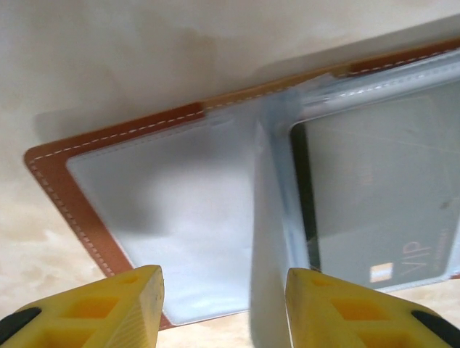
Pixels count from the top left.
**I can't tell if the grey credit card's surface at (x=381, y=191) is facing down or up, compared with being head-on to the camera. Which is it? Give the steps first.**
Normal (right, down, forward): (0.05, 0.54, -0.84)
Result: down

